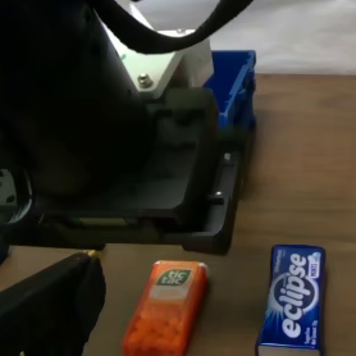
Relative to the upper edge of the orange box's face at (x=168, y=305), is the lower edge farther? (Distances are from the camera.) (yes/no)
no

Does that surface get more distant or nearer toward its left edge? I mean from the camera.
more distant

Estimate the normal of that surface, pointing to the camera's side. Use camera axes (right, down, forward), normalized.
[-0.14, -0.80, -0.59]

